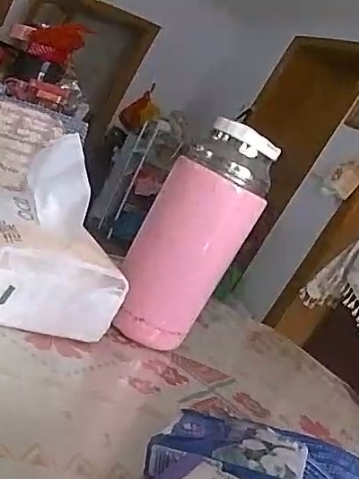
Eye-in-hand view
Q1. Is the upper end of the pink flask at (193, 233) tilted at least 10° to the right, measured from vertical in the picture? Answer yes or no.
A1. Yes

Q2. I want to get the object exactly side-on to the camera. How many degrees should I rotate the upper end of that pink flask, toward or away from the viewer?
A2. Turn it 4° away from the viewer

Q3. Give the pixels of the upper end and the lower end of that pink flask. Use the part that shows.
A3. (249, 127) and (138, 343)

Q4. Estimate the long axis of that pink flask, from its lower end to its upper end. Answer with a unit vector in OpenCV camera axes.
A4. [0.44, -0.89, -0.09]

